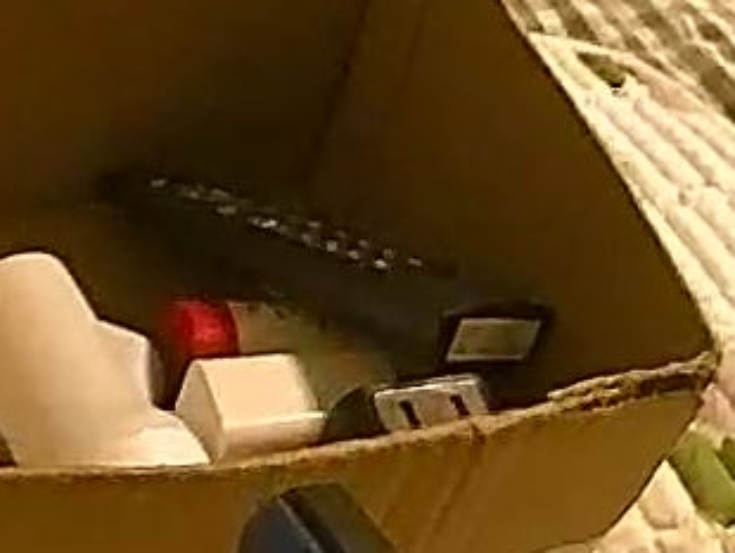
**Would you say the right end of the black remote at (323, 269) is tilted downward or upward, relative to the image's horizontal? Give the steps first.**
Ends: right (535, 360); left (109, 178)
Result: down

